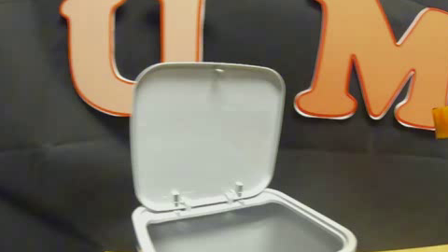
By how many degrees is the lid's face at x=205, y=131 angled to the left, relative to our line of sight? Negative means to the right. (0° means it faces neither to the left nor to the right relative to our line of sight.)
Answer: -23
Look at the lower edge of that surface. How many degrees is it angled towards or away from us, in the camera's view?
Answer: 13 degrees away from us
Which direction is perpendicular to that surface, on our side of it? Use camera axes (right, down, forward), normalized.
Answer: x=0.43, y=0.20, z=-0.88
